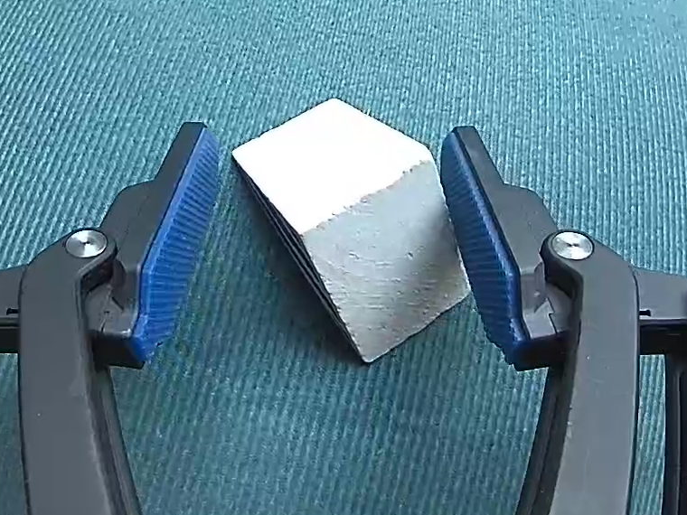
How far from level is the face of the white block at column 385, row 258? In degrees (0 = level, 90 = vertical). 39°
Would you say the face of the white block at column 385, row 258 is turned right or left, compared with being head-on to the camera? right
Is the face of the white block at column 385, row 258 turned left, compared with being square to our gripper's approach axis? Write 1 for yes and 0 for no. 0
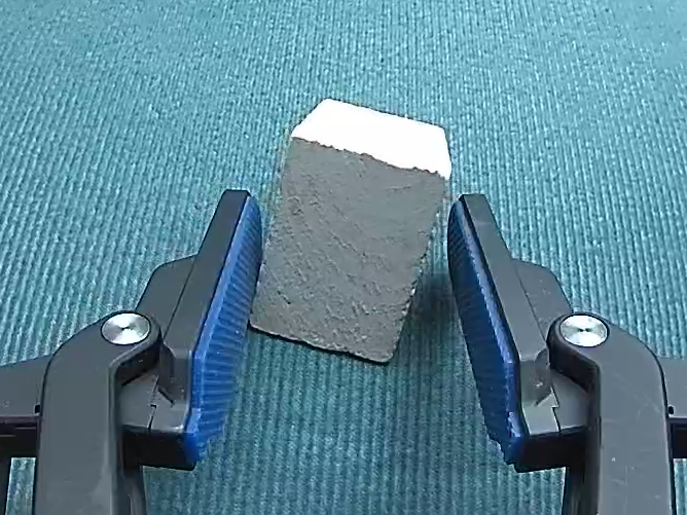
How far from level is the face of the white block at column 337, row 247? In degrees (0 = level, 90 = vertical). 50°
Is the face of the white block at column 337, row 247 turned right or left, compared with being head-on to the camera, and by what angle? 13° left
